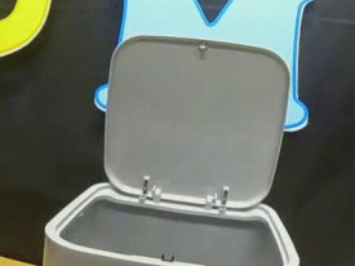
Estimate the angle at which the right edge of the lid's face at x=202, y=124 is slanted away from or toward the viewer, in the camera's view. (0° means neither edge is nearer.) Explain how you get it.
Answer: Normal (right, down, forward): (-0.11, 0.25, -0.96)
Result: 3° toward the viewer
